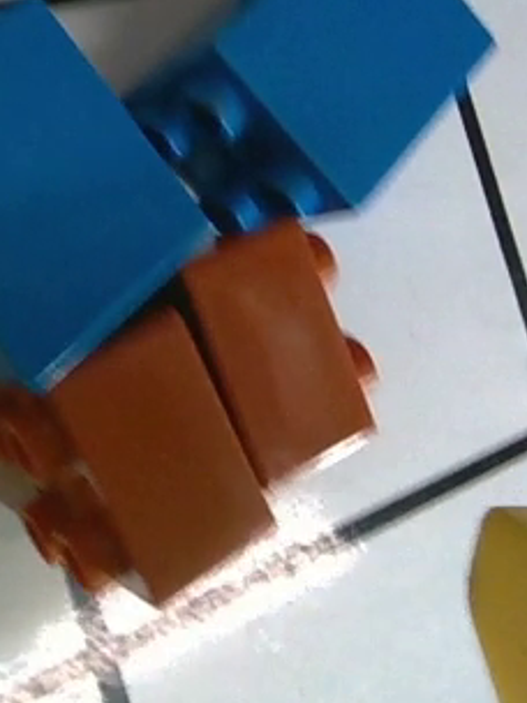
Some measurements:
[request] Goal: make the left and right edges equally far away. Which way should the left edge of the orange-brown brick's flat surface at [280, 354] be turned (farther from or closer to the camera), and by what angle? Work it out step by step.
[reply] Normal (right, down, forward): [0.52, 0.01, -0.85]
Result: Turn it 32° farther from the camera.
